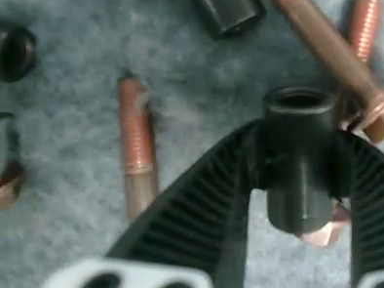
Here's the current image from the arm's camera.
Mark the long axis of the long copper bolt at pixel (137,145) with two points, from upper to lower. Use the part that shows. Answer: (130,76) and (145,218)
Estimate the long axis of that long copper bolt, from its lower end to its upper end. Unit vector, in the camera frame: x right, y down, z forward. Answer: (-0.13, -0.98, -0.16)
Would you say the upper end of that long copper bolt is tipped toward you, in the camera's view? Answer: yep
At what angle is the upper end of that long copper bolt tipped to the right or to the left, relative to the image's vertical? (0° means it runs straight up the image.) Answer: 6° left
